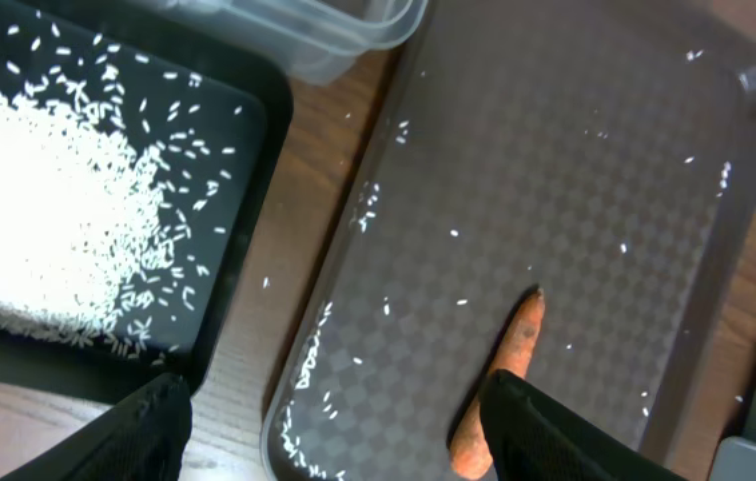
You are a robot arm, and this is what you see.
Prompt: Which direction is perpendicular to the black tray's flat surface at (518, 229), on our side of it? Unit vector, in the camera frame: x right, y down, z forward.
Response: (0.33, 0.04, -0.94)

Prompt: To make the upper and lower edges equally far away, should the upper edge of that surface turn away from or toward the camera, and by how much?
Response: Turn it away from the camera by 1 degree.

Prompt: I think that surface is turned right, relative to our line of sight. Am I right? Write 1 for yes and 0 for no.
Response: 1

